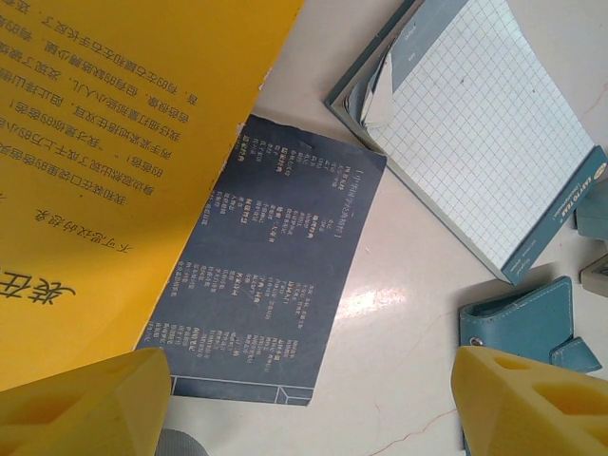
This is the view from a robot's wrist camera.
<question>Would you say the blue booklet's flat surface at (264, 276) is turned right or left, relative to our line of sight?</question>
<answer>Right.</answer>
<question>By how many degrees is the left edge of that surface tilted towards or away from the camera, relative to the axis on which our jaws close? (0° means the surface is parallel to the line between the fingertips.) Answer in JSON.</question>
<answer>{"direction": "towards", "degrees": 17}</answer>
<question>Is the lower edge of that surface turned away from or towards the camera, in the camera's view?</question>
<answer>Away.</answer>
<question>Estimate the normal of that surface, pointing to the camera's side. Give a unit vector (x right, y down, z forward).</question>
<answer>x=0.28, y=0.20, z=-0.94</answer>
